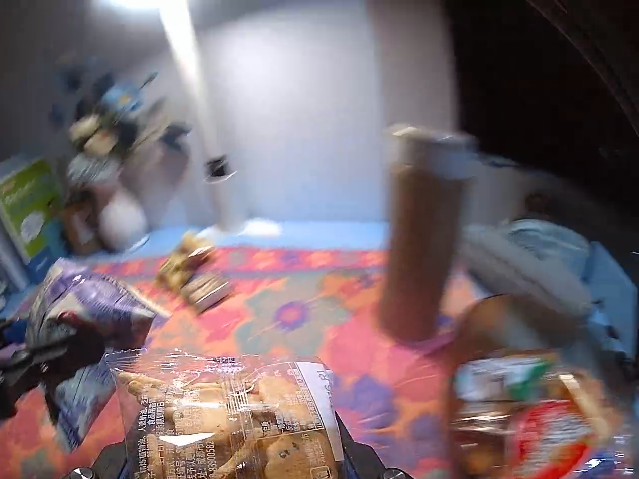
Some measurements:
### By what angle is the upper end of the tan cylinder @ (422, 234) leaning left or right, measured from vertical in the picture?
8° right

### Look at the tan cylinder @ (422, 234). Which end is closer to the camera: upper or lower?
upper

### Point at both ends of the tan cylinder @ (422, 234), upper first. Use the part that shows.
(430, 126) and (400, 340)

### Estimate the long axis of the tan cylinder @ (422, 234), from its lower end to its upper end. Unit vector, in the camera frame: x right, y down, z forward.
(-0.01, -0.90, -0.45)

